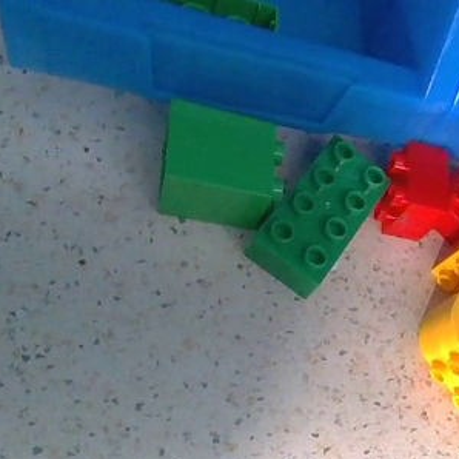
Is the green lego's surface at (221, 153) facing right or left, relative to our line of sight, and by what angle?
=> right by 11 degrees
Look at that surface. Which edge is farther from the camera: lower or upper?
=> the upper edge
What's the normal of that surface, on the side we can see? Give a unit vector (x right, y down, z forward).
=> (0.17, -0.37, -0.91)
